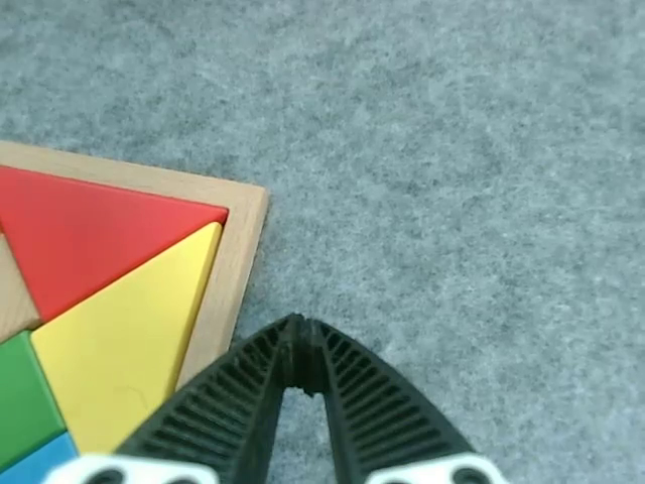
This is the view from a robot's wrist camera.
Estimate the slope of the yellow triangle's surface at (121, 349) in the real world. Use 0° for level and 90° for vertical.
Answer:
1°
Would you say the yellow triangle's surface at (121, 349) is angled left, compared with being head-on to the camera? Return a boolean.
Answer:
true
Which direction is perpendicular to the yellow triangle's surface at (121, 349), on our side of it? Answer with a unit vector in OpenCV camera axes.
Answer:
(-0.09, -0.27, -0.96)
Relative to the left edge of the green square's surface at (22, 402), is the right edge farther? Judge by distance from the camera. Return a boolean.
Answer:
false
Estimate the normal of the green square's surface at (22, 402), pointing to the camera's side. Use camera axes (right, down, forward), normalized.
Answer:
(-0.08, -0.29, -0.95)
